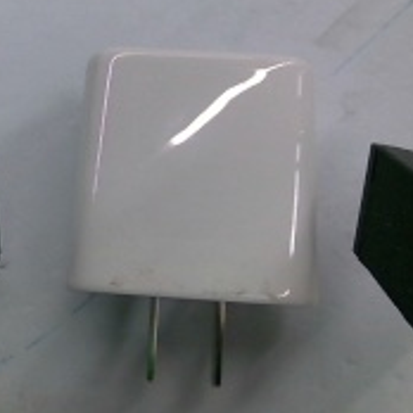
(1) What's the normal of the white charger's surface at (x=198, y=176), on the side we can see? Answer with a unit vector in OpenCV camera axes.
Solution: (0.10, -0.19, -0.98)
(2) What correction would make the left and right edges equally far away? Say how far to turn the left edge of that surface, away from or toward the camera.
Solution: Turn it 5 degrees away from the camera.
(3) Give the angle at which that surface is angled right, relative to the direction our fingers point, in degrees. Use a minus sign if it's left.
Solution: -2
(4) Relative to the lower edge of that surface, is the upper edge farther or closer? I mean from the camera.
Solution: Farther.
